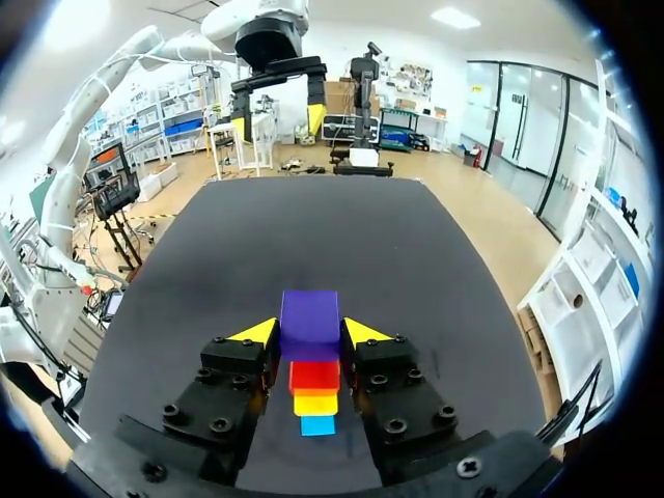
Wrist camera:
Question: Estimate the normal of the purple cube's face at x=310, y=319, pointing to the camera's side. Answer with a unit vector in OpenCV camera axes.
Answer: [0.05, -0.69, -0.72]

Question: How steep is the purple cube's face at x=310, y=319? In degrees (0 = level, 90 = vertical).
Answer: 4°

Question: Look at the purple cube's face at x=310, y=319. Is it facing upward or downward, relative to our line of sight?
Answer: up

